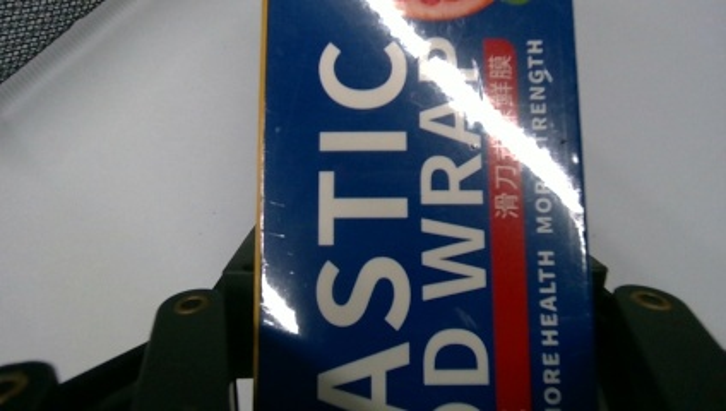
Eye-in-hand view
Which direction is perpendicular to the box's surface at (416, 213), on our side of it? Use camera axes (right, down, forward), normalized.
(-0.05, -0.10, -0.99)
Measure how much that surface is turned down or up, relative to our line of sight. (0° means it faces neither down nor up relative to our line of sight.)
up by 5°
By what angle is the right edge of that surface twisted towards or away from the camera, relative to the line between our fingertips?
towards the camera by 4°
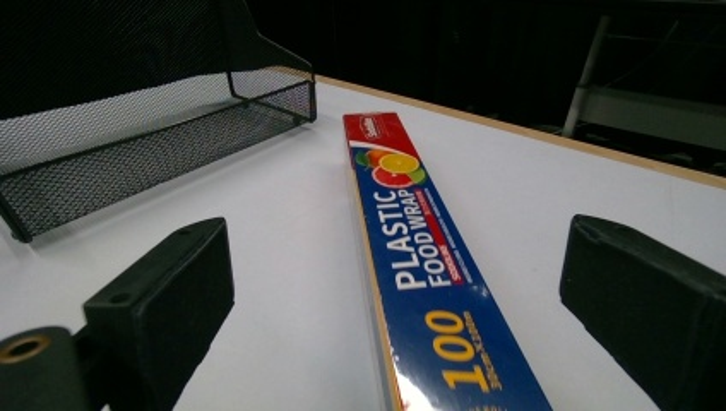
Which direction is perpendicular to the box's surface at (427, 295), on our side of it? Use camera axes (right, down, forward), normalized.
(-0.01, -0.83, -0.56)
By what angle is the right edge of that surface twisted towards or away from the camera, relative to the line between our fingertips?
towards the camera by 1°
